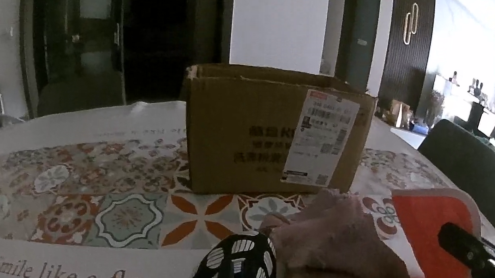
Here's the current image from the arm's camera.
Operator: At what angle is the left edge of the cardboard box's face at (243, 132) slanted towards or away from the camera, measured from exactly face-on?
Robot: Towards the camera by 7°
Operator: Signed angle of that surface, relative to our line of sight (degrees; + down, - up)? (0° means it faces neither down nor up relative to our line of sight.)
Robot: 23
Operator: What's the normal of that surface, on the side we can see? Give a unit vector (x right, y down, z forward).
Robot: x=0.13, y=0.41, z=-0.90
